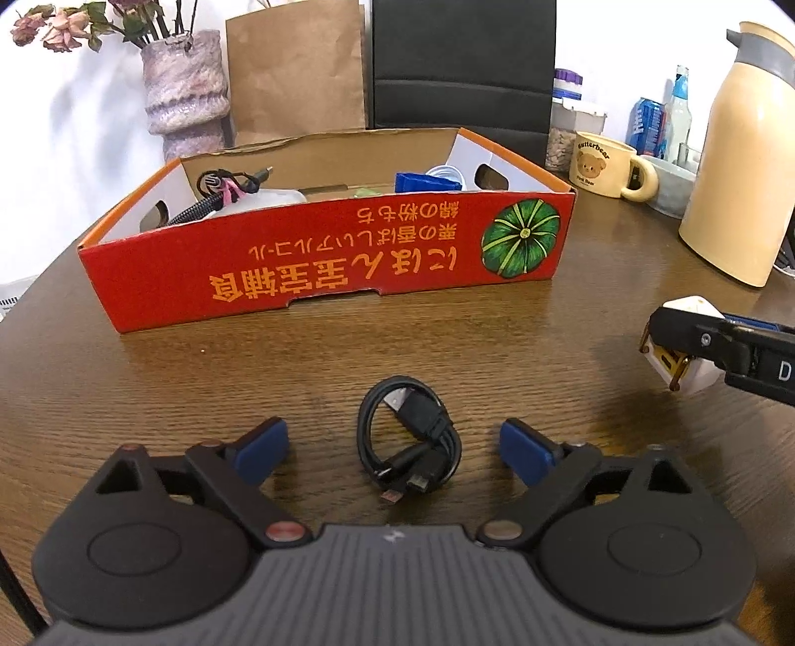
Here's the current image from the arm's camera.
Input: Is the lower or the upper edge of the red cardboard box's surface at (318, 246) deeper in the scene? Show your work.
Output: Normal (right, down, forward): [0.21, 0.67, -0.71]
Result: Lower.
